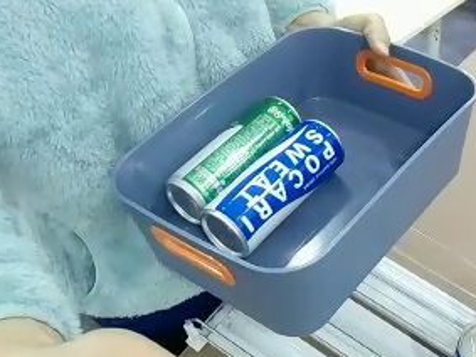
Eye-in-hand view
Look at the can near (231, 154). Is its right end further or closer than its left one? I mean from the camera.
further
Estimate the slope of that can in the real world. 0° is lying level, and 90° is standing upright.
0°
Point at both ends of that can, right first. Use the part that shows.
(291, 104) and (172, 206)
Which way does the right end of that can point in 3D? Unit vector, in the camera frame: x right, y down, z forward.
x=0.67, y=-0.61, z=0.42
